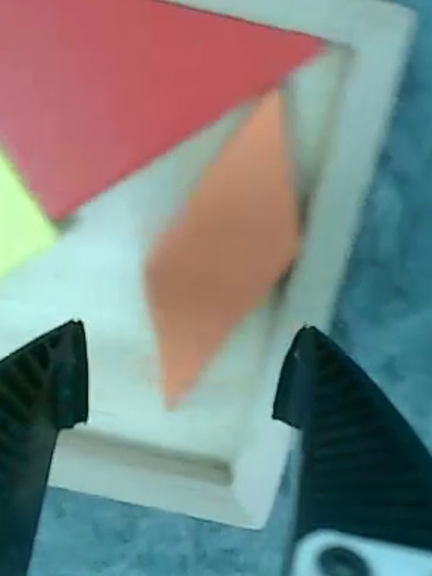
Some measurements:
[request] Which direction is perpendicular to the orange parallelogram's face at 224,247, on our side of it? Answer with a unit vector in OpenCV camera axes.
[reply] x=0.07, y=0.29, z=-0.95
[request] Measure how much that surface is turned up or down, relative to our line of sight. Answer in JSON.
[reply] {"direction": "down", "degrees": 13}
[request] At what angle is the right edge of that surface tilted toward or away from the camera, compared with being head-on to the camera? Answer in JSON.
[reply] {"direction": "away", "degrees": 5}
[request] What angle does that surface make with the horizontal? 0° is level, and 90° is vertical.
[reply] 1°
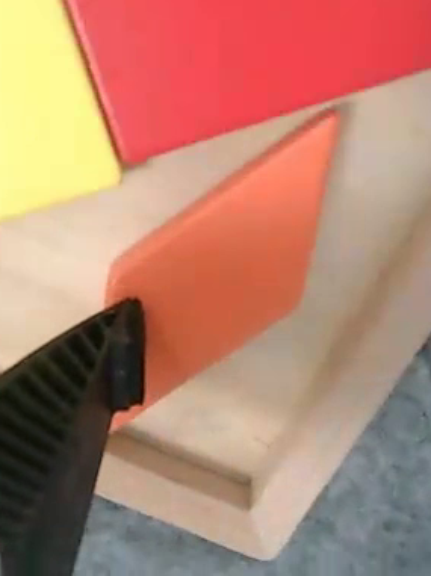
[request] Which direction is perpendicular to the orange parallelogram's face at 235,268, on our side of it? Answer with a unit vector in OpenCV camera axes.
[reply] x=0.10, y=0.46, z=-0.88
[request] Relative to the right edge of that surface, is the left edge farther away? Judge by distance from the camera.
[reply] nope
